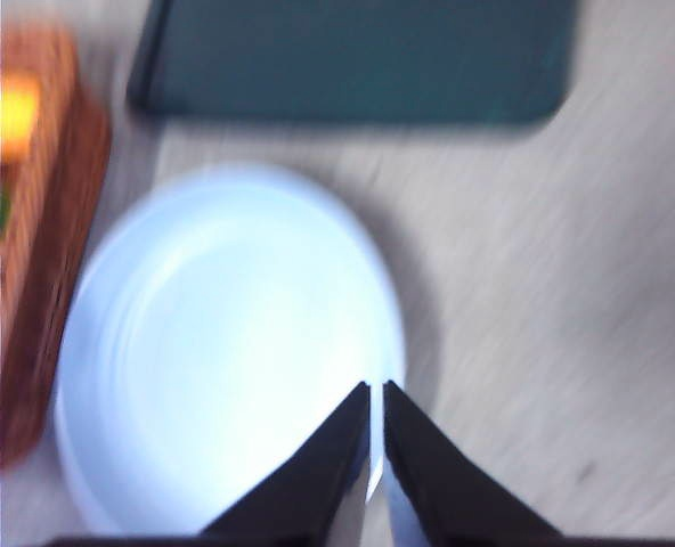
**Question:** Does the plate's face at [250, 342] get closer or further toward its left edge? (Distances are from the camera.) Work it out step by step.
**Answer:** Normal (right, down, forward): [-0.43, -0.19, -0.88]
Result: Further.

